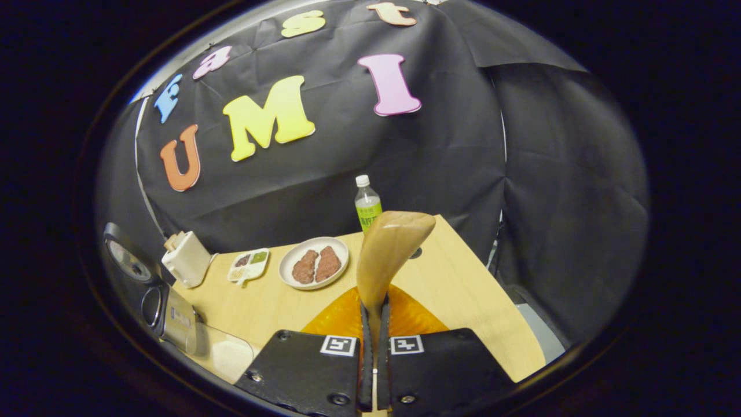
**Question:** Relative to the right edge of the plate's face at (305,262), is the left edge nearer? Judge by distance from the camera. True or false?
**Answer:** false

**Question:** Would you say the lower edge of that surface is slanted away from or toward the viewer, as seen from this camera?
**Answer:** toward

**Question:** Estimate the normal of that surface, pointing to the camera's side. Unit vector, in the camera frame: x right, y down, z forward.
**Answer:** (-0.24, -0.84, -0.48)

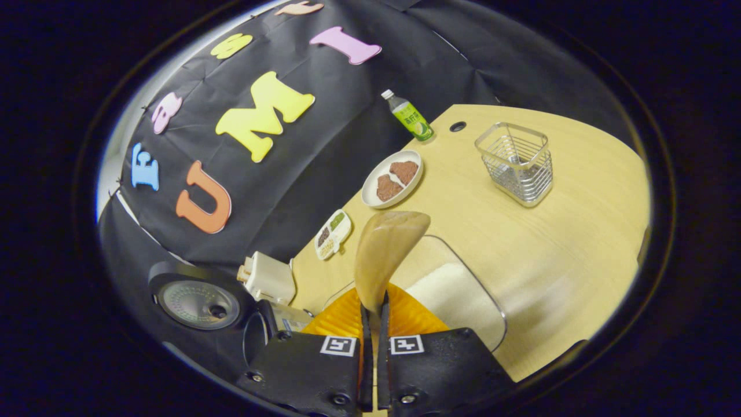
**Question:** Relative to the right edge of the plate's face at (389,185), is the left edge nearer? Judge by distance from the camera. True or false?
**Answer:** false

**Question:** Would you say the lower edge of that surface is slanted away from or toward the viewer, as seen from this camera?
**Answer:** toward

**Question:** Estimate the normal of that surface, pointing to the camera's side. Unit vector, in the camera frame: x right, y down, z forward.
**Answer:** (-0.71, -0.47, -0.53)

